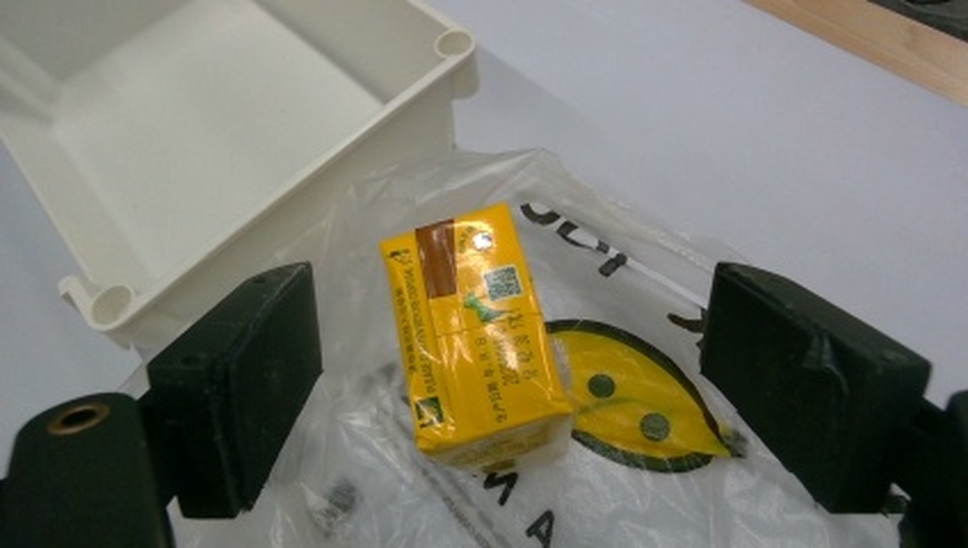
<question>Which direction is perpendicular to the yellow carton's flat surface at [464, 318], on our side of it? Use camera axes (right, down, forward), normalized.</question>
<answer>[-0.12, -0.42, -0.90]</answer>
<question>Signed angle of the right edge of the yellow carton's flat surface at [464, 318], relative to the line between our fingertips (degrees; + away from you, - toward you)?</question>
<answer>-7</answer>
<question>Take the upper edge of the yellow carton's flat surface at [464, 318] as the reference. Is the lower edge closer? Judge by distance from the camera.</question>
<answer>Yep.</answer>
